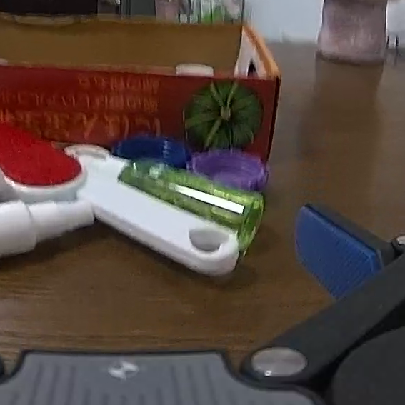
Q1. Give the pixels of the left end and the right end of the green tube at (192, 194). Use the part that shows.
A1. (124, 165) and (260, 222)

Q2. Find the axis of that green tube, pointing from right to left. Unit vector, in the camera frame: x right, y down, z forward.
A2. x=-0.83, y=-0.35, z=0.44

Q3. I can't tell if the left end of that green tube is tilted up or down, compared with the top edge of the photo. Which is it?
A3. Up

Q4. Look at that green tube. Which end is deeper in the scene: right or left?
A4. Left

